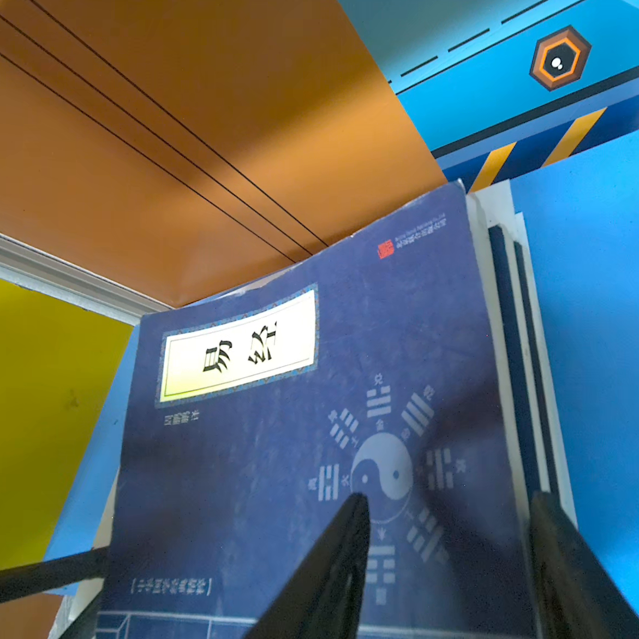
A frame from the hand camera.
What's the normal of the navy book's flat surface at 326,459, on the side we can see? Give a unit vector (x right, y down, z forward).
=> [-0.71, -0.28, -0.65]
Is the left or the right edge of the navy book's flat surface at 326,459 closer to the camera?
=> right
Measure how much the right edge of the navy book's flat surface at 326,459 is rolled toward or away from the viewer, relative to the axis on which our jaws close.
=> 28° toward
